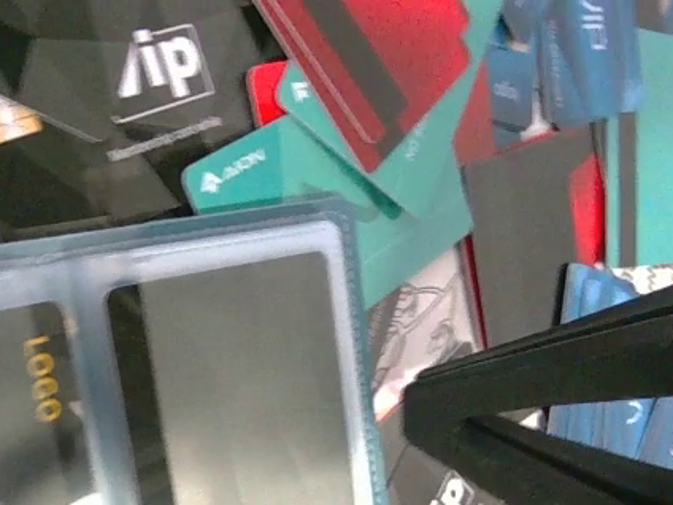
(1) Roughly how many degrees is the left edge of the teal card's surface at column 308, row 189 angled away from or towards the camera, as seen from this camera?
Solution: towards the camera by 42°
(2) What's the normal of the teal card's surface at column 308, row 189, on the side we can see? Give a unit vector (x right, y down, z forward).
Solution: x=0.69, y=0.00, z=-0.72
